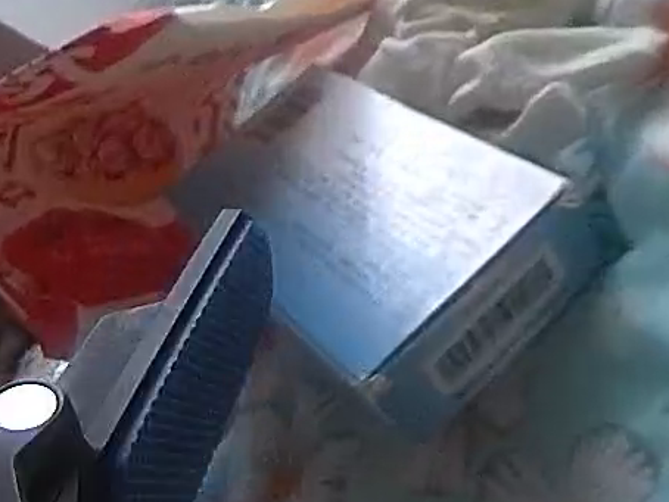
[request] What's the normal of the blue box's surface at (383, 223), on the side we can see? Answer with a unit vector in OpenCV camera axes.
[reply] x=-0.59, y=-0.50, z=-0.63
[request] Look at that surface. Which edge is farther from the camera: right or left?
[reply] left
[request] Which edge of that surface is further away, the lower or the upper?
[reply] upper
